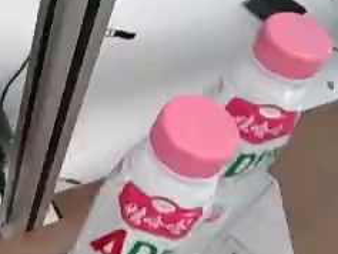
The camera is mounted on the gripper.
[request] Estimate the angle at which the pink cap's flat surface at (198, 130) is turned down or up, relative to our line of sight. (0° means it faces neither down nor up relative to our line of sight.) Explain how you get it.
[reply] Normal (right, down, forward): x=0.31, y=-0.55, z=-0.77
Result: 36° up
